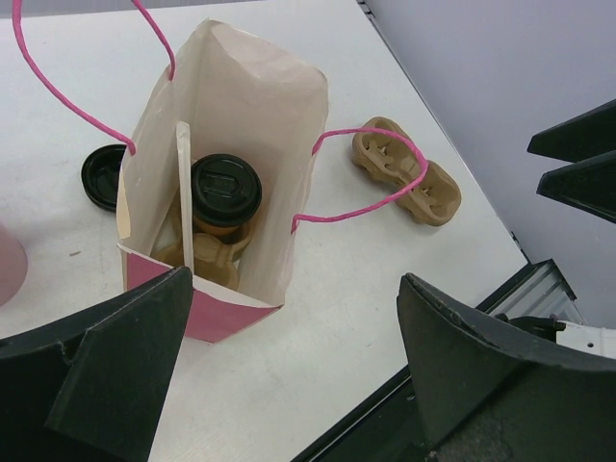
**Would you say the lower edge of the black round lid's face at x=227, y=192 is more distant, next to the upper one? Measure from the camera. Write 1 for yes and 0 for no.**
0

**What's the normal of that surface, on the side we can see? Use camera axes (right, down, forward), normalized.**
x=0.27, y=-0.36, z=-0.89

